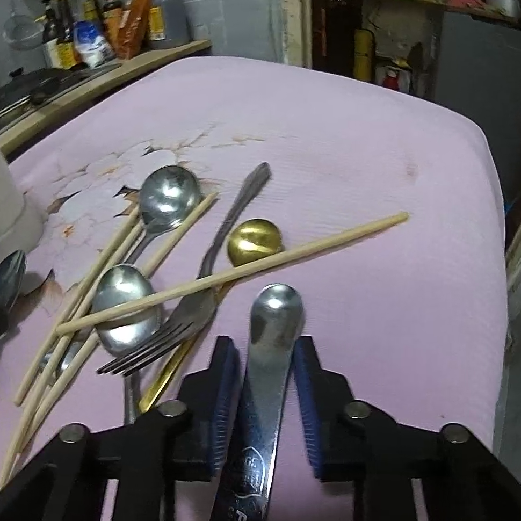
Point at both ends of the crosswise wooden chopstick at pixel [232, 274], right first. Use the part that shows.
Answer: [409, 216] and [56, 331]
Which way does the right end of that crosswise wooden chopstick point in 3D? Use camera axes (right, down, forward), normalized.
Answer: x=0.93, y=-0.30, z=0.21
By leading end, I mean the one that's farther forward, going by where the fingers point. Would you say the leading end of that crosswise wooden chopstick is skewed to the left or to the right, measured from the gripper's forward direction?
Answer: To the right
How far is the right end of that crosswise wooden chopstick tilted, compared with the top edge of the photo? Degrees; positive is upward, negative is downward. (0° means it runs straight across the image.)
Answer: 18
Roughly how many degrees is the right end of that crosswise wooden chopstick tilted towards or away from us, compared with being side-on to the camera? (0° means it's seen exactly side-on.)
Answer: 9 degrees away from us
